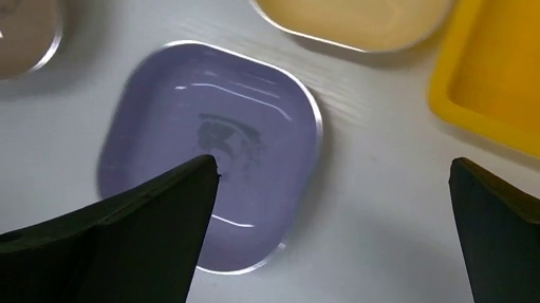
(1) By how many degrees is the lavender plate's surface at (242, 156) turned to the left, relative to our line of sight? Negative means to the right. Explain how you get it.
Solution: Normal (right, down, forward): (-0.24, 0.02, -0.97)
Result: 18
